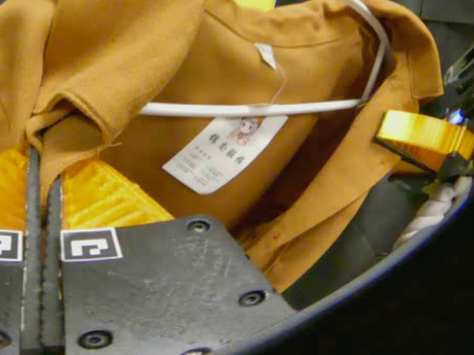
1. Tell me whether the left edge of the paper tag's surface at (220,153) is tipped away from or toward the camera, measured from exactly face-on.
toward
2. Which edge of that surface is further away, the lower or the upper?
lower
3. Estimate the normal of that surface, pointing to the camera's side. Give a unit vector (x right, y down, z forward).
[0.48, 0.46, -0.74]
